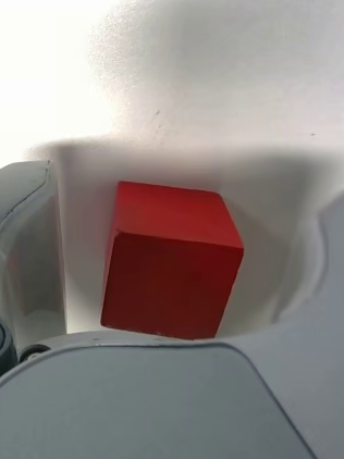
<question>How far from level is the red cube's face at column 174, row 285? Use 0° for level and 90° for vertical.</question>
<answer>1°.</answer>
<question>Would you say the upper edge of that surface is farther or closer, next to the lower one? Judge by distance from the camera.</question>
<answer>Closer.</answer>
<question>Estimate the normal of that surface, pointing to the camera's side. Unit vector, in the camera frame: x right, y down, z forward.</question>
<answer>(0.11, 0.50, -0.86)</answer>
